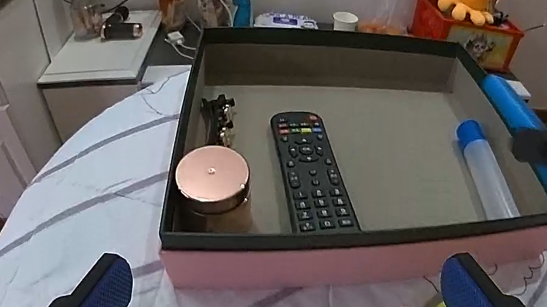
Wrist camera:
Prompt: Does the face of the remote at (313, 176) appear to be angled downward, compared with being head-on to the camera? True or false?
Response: False.

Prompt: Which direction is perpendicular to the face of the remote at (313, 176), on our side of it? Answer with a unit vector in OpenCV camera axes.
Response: [0.07, -0.73, -0.68]

